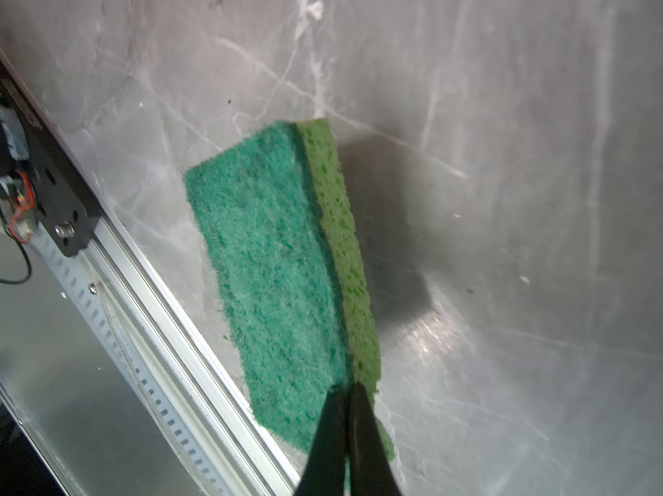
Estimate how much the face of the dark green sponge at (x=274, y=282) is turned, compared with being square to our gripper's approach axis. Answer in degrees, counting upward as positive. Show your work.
Normal (right, down, forward): (-0.57, 0.26, -0.78)
Fingers: (0.04, -0.47, 0.88)
Result: 10
